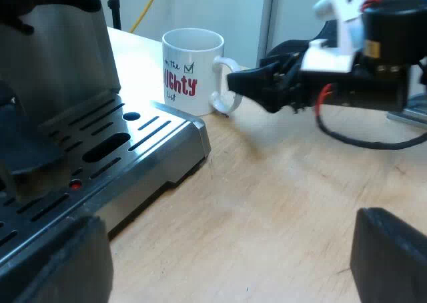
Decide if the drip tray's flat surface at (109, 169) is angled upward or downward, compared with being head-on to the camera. Upward.
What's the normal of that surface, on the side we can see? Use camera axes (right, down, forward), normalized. [0.05, -0.81, -0.59]
